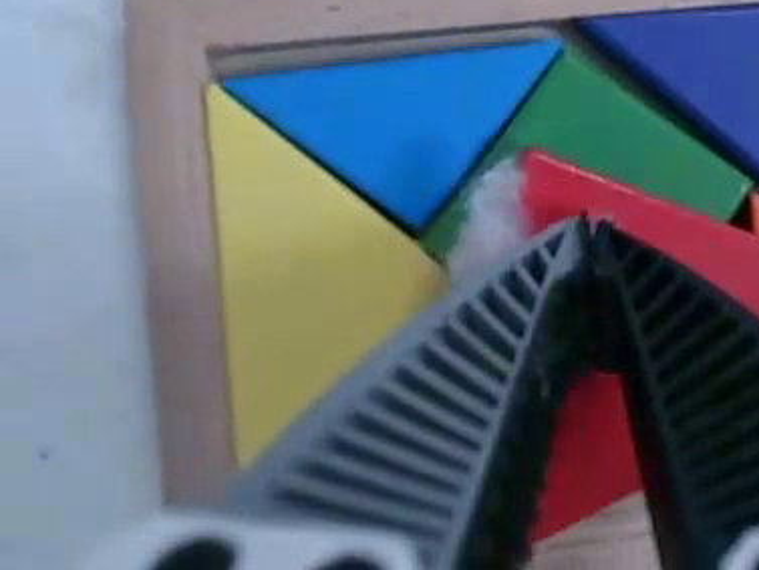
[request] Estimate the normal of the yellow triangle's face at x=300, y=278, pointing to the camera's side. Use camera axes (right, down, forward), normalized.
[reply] [-0.16, 0.14, -0.98]
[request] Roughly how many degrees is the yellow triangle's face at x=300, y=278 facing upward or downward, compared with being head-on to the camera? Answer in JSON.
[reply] {"direction": "down", "degrees": 8}
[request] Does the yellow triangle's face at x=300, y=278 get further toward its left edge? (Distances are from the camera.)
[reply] Yes.
